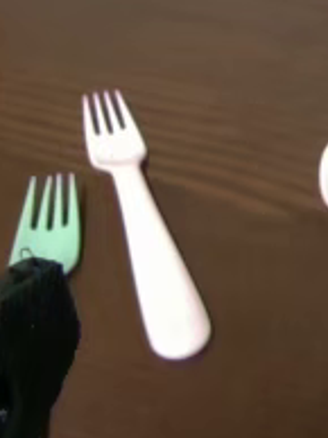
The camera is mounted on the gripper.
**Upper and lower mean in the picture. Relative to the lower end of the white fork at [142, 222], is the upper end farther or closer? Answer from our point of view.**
farther

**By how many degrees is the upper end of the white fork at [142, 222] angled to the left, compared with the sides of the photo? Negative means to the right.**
19

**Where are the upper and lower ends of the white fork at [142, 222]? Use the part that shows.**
[98, 92] and [188, 356]

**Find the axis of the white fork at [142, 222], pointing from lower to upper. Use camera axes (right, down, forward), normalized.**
(-0.26, -0.65, 0.71)

